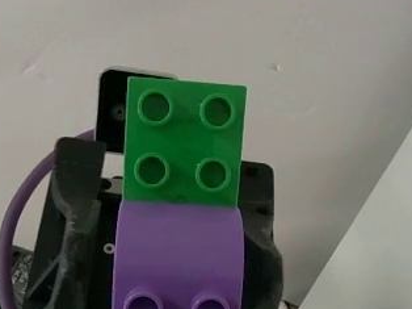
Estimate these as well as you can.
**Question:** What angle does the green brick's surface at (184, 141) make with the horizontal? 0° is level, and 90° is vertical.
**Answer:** 83 degrees

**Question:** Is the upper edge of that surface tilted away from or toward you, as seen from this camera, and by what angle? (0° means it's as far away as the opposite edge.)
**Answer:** away by 6 degrees

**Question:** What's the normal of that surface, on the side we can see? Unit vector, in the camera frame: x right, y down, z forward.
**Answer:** x=0.02, y=-0.08, z=-1.00

